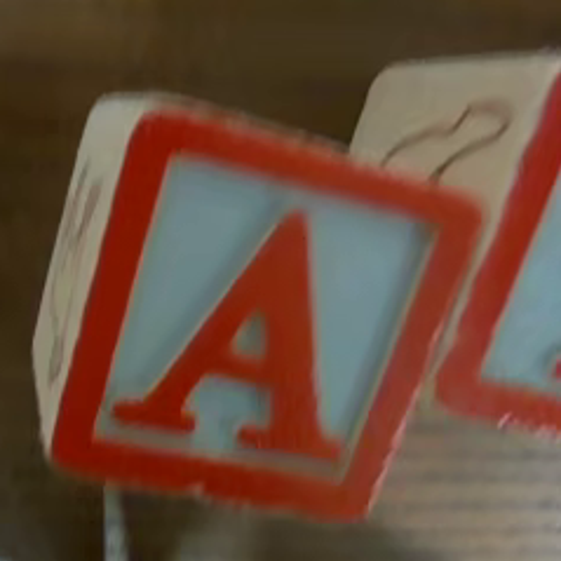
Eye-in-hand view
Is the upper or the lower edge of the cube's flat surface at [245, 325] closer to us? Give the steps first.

Normal (right, down, forward): [0.34, 0.22, -0.91]
Result: upper

